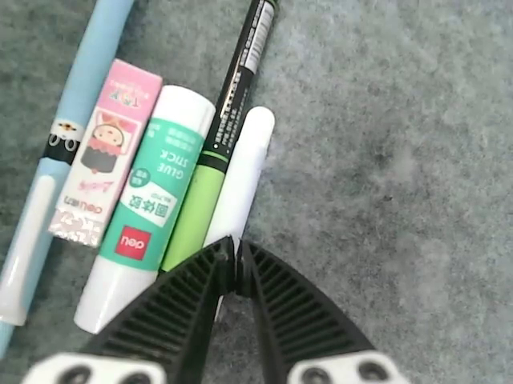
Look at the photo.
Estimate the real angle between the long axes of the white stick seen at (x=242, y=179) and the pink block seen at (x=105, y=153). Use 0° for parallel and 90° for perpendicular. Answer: 1 deg
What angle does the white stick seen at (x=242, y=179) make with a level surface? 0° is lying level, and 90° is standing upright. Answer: 3 deg
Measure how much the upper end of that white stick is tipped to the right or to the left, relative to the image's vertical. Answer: 17 deg to the right
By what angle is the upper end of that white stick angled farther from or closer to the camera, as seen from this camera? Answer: 6 deg farther from the camera
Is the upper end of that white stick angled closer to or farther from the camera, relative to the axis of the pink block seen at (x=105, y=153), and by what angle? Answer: 0 deg
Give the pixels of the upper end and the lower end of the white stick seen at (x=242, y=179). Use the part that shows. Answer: (x=264, y=107) and (x=220, y=250)
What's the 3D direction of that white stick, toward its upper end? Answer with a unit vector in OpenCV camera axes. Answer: [0.29, -0.95, 0.08]
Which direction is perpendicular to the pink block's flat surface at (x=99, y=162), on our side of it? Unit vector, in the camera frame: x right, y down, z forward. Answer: [0.14, -0.05, -0.99]
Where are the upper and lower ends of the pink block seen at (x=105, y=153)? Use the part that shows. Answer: (x=136, y=66) and (x=72, y=242)
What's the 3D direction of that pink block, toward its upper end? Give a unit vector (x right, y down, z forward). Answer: [0.30, -0.95, 0.09]
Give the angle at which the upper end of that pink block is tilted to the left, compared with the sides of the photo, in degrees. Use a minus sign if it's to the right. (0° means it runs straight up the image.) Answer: -20
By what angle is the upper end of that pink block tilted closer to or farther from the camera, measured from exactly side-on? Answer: 4 deg farther from the camera
